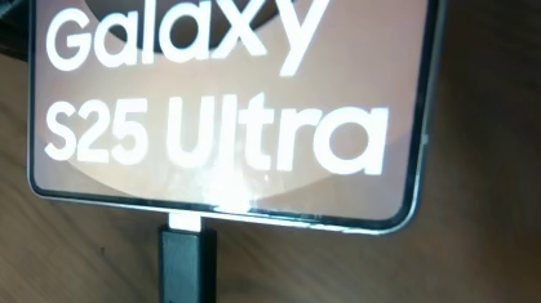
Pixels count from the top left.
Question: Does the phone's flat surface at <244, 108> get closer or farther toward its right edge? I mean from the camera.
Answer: Closer.

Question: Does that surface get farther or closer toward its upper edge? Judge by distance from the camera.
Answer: Farther.

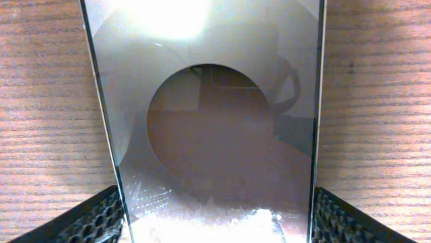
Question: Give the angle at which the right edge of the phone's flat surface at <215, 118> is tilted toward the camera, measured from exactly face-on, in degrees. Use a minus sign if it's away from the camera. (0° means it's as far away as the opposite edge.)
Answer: 1

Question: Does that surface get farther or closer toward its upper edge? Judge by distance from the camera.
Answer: Closer.

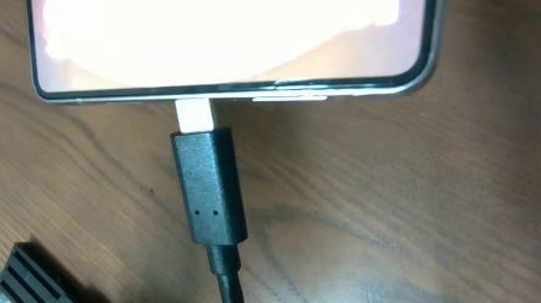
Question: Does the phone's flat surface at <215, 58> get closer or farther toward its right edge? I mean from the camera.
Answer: Closer.

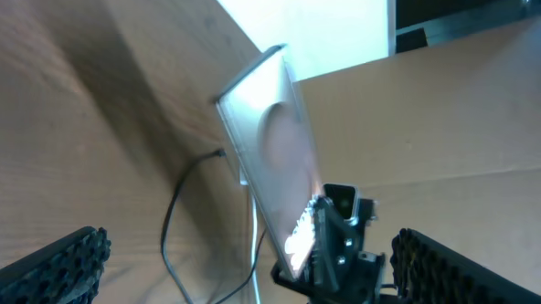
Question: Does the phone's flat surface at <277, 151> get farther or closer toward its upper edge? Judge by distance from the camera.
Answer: Closer.

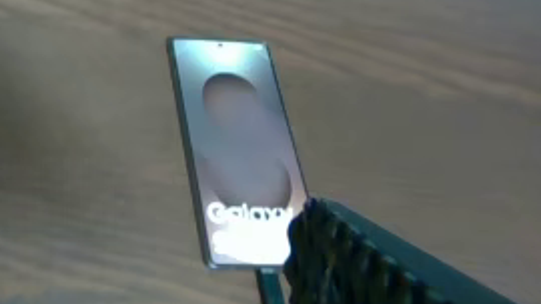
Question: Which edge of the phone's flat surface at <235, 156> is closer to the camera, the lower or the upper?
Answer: The lower edge.

